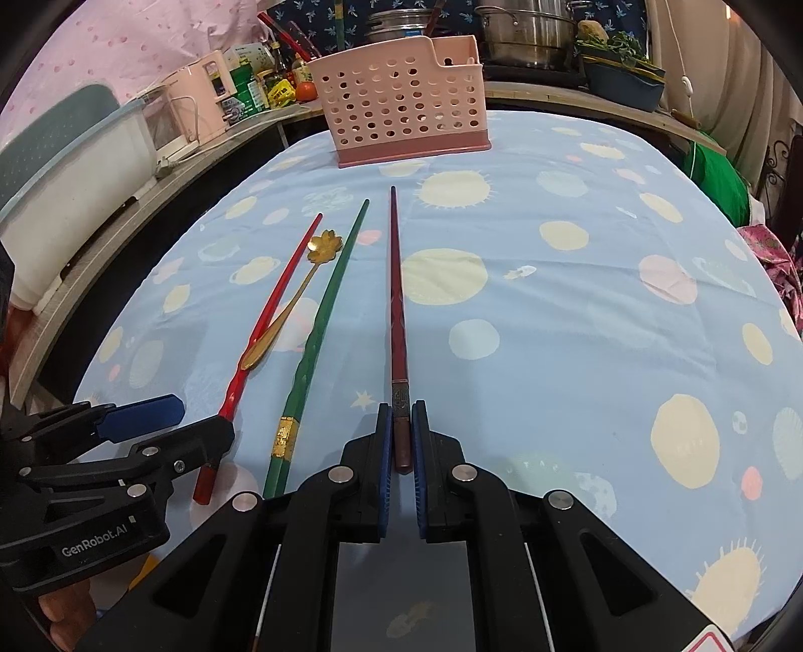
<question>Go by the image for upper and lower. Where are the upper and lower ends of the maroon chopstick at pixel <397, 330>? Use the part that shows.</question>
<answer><392, 186> and <403, 474></answer>
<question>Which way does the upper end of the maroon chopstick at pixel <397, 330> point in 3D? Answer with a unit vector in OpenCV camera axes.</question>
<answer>(-0.04, -0.73, 0.69)</answer>
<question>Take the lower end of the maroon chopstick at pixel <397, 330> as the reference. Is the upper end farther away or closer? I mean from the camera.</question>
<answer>Farther away.</answer>
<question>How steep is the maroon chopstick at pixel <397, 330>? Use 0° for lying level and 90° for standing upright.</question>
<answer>3°.</answer>
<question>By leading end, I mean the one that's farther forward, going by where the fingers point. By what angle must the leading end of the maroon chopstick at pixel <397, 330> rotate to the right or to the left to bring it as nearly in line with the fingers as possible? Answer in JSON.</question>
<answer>{"turn": "right", "degrees": 3}</answer>
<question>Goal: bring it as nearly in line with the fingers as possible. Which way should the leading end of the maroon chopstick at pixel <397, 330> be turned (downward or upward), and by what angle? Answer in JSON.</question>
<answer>{"turn": "down", "degrees": 34}</answer>
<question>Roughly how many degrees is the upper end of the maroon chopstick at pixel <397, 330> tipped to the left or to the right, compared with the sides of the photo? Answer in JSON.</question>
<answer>{"direction": "left", "degrees": 2}</answer>
